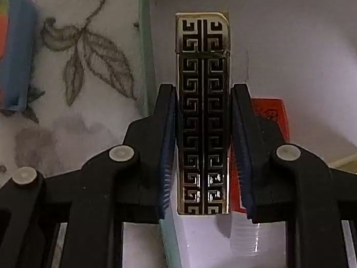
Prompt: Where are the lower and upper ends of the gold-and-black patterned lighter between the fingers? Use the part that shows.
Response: (202, 214) and (202, 12)

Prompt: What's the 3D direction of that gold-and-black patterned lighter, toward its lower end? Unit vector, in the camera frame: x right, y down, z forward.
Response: (0.00, 0.98, 0.21)

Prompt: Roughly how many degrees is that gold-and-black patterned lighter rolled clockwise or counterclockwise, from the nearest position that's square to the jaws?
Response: 0 deg

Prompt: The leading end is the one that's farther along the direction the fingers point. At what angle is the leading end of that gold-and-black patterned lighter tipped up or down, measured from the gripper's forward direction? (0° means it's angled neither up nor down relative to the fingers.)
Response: Up by 65 deg

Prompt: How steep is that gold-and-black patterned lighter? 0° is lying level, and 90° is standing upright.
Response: 11 deg

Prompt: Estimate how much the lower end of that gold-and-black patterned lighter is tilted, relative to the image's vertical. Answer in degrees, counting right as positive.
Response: 0

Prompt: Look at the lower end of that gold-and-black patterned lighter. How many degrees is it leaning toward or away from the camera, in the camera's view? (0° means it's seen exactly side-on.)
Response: Away by 9 deg

